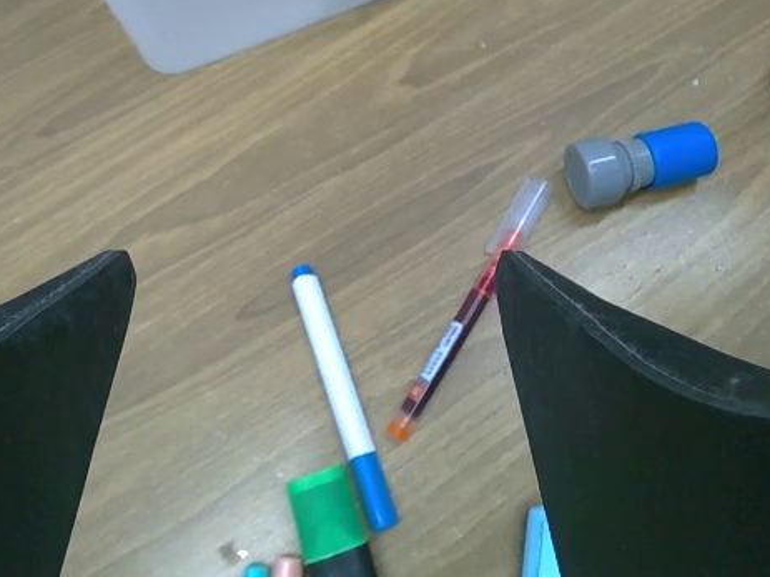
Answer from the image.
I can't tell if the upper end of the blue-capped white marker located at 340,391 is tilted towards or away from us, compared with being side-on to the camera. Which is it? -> away from us
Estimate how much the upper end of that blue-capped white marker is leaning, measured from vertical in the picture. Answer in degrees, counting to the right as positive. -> -18
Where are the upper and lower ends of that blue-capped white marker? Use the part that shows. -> 299,265 and 386,530
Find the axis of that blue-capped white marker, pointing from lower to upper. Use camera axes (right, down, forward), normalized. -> (-0.34, -0.89, 0.29)
